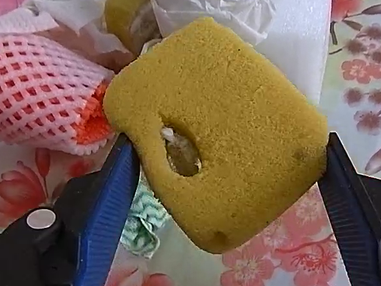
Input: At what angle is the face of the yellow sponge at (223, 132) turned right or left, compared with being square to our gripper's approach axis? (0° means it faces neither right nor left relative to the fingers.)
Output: 4° left
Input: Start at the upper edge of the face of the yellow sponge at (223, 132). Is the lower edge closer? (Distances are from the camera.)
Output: yes
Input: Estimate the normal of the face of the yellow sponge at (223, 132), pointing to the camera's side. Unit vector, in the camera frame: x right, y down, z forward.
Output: x=-0.13, y=-0.25, z=-0.96
